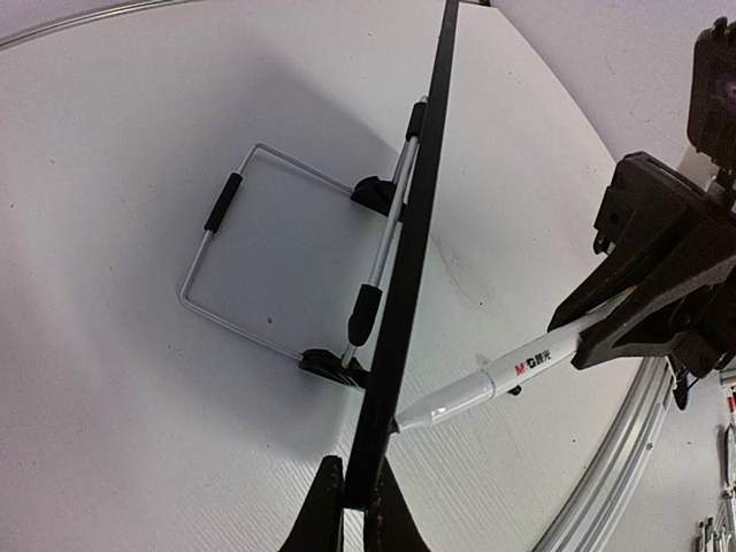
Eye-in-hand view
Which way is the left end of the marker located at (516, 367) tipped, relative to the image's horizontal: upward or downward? down
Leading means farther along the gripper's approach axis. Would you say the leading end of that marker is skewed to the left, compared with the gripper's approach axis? no
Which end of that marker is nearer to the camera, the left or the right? left
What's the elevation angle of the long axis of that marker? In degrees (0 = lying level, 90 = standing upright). 16°
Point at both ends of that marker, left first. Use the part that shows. (391, 430) and (635, 291)
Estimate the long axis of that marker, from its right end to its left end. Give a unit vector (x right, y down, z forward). [-0.91, 0.32, -0.27]
